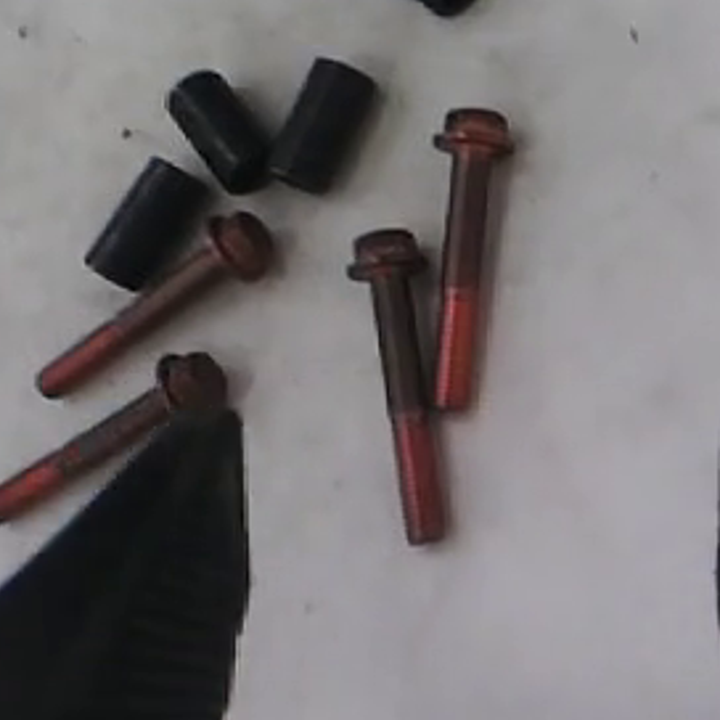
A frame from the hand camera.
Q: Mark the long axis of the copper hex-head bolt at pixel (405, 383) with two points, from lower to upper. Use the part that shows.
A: (429, 543) and (382, 230)
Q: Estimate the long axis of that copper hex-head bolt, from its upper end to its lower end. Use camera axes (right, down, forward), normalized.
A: [0.14, 0.97, -0.19]
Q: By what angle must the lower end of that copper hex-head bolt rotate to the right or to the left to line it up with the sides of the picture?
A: Turn it 8° left
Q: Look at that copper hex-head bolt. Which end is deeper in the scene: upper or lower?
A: Upper
